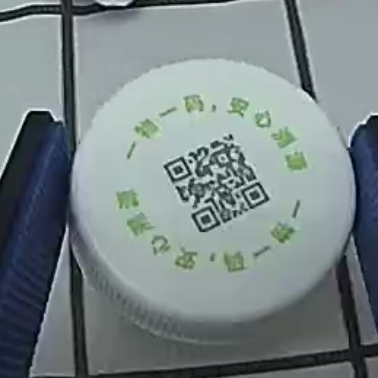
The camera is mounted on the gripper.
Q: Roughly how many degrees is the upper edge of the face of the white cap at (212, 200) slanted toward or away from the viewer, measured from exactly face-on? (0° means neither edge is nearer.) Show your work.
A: Normal (right, down, forward): [0.03, -0.24, -0.97]
Result: away by 13 deg
